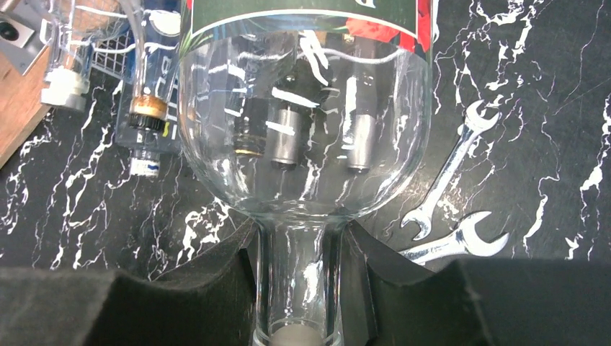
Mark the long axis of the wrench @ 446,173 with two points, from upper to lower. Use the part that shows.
487,102 and 409,237

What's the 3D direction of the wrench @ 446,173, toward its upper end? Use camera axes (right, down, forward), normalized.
(0.49, -0.87, -0.02)

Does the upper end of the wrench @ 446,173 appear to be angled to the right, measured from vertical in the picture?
yes

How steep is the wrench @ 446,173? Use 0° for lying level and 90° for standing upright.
0 degrees

